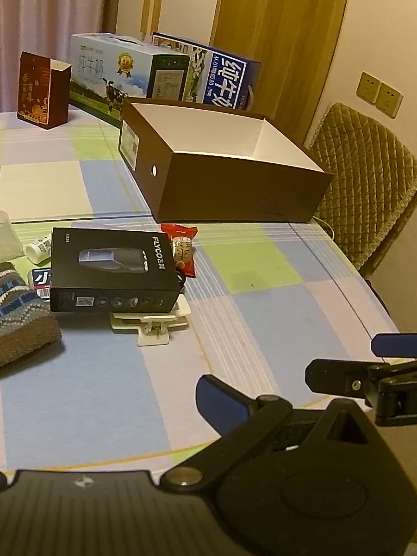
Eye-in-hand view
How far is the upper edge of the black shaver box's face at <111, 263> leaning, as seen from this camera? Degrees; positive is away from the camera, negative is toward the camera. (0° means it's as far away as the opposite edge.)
37
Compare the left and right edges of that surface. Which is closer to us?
Left
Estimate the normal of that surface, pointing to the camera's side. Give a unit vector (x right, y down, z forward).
[0.38, -0.56, -0.73]
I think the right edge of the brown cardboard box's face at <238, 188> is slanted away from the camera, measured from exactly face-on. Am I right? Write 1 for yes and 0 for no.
1
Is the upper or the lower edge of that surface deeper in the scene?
Lower
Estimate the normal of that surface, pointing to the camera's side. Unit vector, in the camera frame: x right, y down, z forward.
[0.38, 0.74, -0.56]
